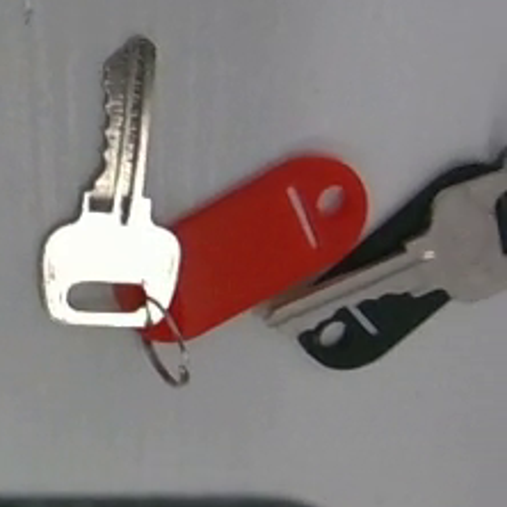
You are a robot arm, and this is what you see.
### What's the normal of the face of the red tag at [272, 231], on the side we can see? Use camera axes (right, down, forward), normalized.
(0.48, 0.22, -0.85)

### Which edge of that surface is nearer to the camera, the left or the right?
The left edge

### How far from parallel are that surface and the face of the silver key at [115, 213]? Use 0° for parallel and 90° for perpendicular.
6 degrees

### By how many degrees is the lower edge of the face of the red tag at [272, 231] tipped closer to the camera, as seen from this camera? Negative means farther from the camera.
-13

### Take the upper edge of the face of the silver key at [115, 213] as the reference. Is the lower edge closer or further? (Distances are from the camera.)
Further

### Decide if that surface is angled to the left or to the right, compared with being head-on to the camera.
To the right

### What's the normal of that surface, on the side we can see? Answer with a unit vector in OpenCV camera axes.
(0.40, 0.26, -0.88)

